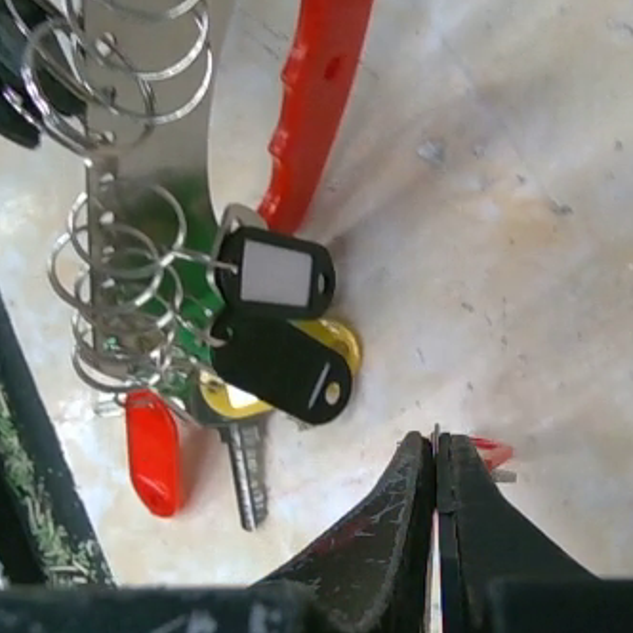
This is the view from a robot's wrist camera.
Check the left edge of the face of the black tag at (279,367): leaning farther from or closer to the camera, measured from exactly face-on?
closer to the camera
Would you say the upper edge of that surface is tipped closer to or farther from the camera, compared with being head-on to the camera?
closer to the camera
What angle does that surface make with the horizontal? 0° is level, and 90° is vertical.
65 deg
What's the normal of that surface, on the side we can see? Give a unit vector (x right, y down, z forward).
[0.53, 0.22, -0.82]
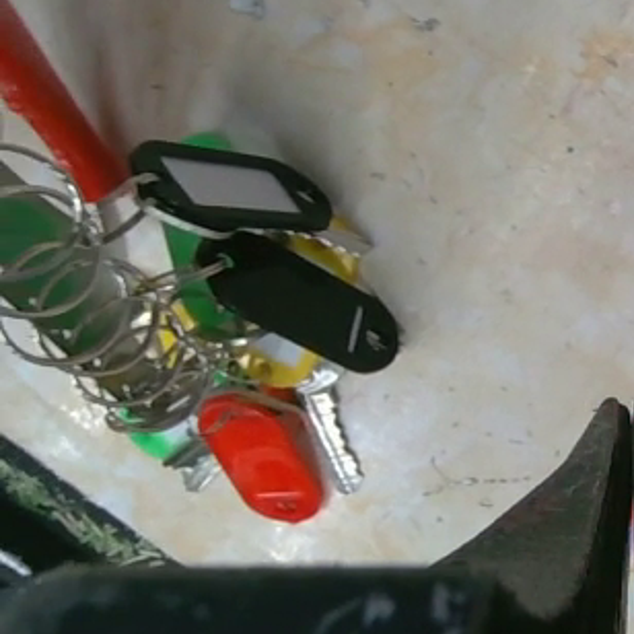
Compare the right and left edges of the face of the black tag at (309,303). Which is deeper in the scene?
the right edge
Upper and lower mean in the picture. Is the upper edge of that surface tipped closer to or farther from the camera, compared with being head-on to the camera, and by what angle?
farther from the camera by 13 deg
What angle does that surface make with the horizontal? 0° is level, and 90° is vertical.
69 deg
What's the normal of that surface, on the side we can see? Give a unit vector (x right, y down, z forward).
[0.47, -0.18, -0.86]
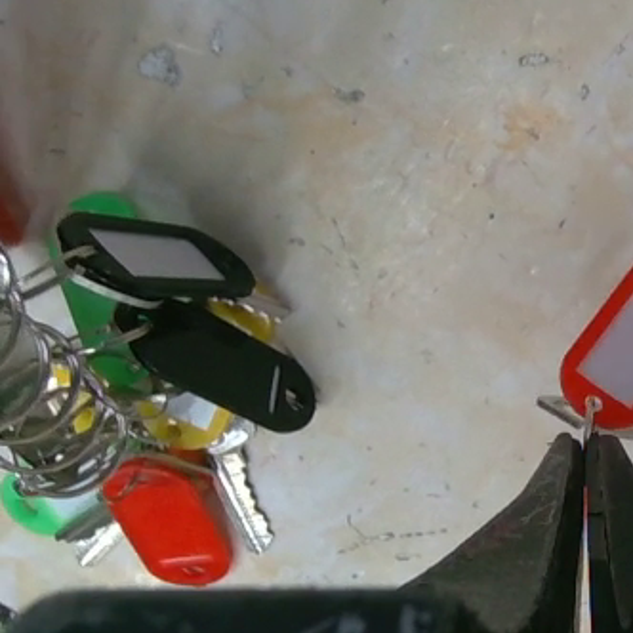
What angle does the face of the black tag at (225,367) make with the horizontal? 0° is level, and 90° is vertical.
75 deg
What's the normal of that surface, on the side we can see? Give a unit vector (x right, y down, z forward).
[0.67, -0.31, -0.68]
